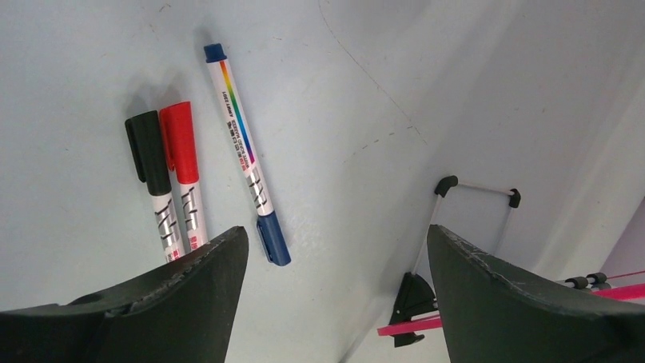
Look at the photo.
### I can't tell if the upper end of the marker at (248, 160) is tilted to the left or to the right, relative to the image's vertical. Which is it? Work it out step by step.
Ends: upper (212, 44); lower (282, 266)
Result: to the left

